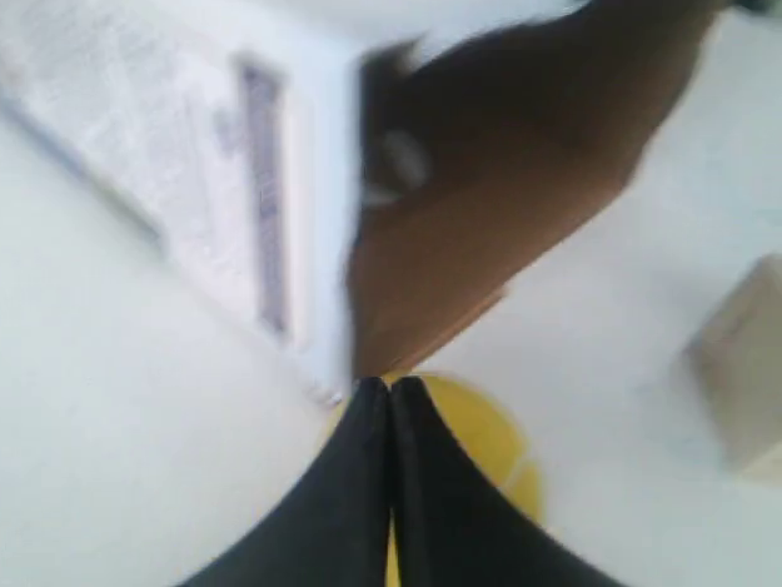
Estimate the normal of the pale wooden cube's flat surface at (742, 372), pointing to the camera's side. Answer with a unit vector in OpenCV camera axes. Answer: [-0.98, -0.18, -0.09]
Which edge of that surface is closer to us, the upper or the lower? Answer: The lower edge
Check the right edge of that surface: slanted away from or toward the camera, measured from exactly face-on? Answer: Toward the camera
